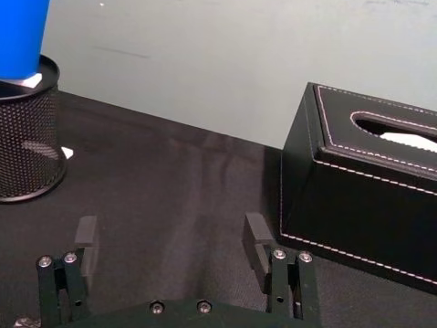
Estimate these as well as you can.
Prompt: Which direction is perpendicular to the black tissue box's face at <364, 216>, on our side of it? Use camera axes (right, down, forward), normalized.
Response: (-0.17, 0.56, -0.81)

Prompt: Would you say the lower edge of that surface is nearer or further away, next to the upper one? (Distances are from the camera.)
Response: Further away.

